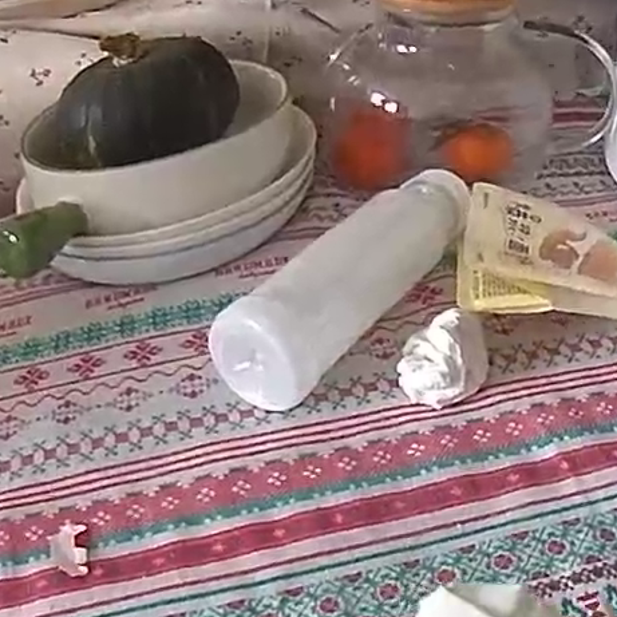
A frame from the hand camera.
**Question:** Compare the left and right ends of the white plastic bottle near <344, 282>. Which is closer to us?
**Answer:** left

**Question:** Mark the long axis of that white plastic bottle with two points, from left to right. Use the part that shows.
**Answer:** <231, 388> and <463, 181>

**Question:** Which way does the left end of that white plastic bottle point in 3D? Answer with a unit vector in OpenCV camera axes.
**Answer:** [-0.59, 0.53, -0.61]

